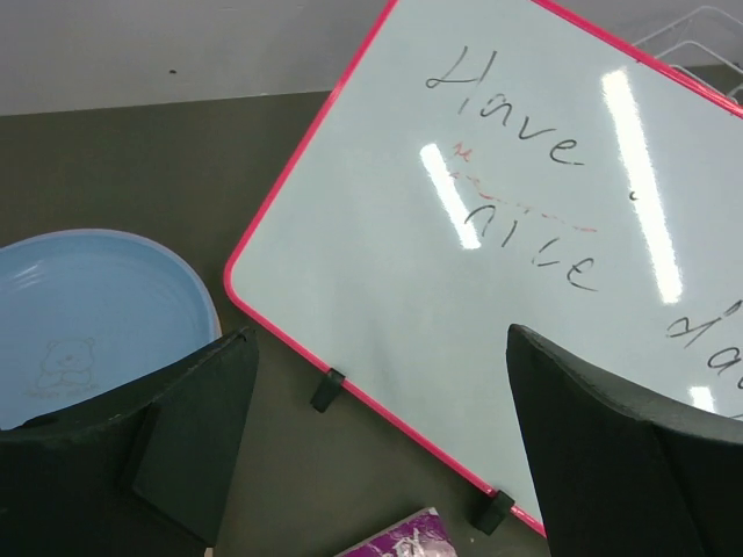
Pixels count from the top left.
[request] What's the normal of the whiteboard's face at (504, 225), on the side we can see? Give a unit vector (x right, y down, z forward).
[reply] [-0.21, 0.03, -0.98]
